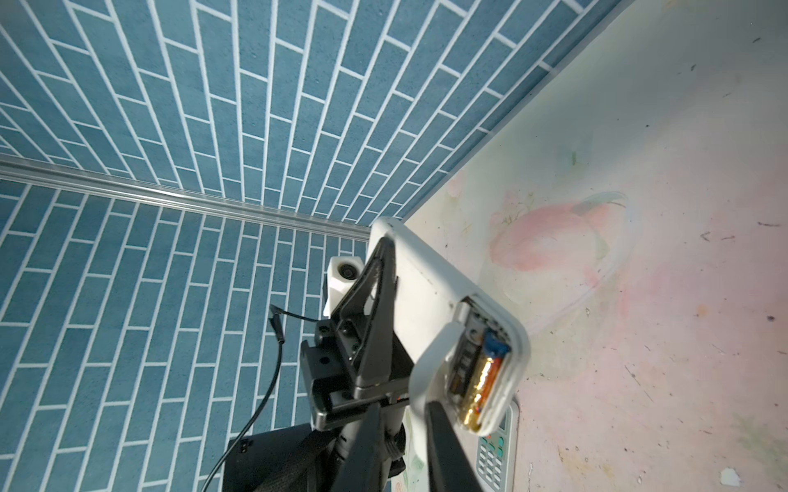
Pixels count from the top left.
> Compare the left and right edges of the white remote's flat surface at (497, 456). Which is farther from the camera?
left
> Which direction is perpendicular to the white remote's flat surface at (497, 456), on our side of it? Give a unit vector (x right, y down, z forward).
x=-0.89, y=-0.14, z=-0.43
